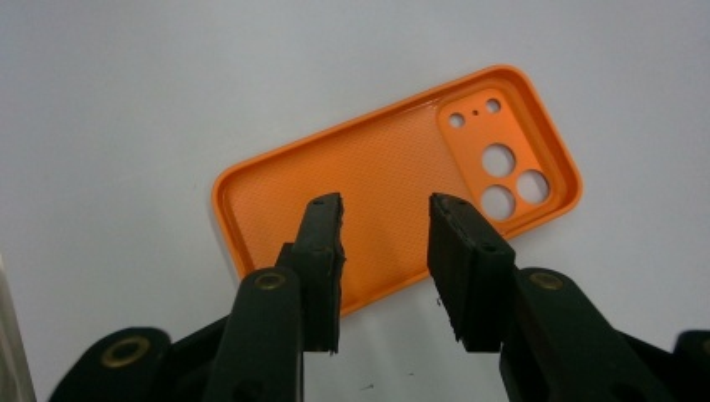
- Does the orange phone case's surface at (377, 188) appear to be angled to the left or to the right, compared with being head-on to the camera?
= Right.
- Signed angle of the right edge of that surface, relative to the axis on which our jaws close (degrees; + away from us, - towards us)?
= 4
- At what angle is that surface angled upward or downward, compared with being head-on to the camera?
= Up by 12°.
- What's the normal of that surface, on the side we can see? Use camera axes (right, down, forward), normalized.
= [0.08, -0.16, -0.98]
